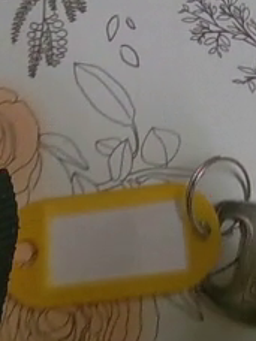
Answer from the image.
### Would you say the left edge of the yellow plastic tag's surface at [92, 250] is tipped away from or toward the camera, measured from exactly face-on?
away from the camera

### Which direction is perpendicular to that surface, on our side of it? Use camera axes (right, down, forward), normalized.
x=-0.09, y=-0.09, z=-0.99

